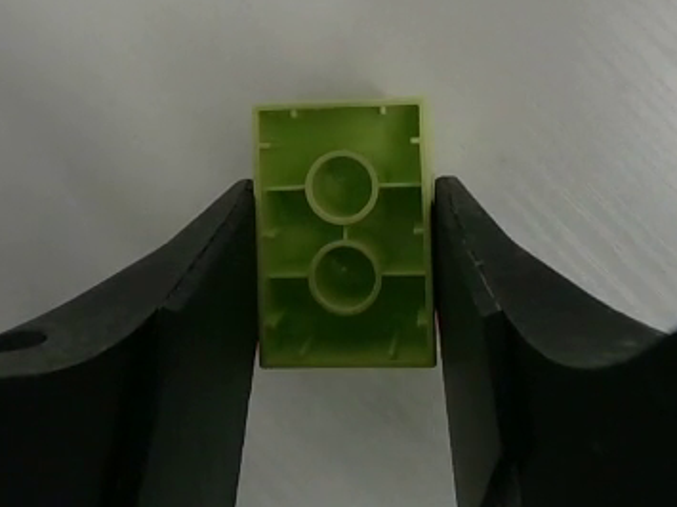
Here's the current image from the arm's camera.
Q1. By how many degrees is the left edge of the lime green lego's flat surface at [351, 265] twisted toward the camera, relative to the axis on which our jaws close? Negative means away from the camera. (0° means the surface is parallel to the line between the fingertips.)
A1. 0

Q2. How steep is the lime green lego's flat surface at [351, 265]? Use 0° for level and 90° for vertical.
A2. 11 degrees.

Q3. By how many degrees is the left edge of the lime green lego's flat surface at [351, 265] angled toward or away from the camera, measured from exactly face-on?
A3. 2 degrees away from the camera.

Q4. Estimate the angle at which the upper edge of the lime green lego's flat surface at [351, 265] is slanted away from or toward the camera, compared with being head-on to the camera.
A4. 4 degrees toward the camera.

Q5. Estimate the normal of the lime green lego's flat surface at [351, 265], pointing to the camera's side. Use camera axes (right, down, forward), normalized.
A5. (-0.06, 0.06, -1.00)

